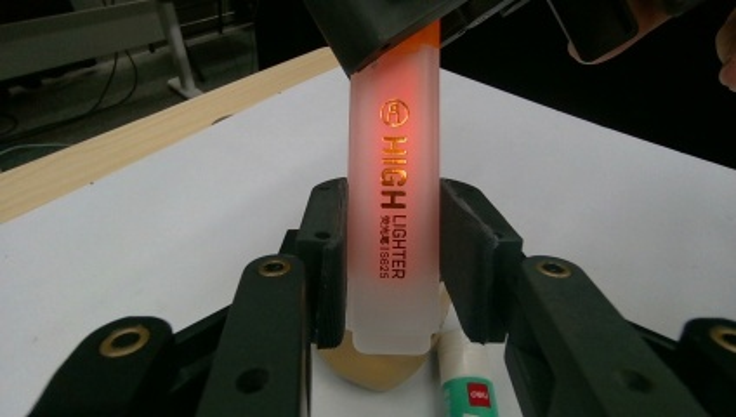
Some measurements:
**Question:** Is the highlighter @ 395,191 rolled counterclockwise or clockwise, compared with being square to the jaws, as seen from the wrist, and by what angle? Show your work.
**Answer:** Ends: upper 394,21; lower 394,355
Axis, lower to upper (right, down, forward): x=0.00, y=-1.00, z=0.03
Fingers: x=0.00, y=-0.30, z=0.95
Result: 0 deg.

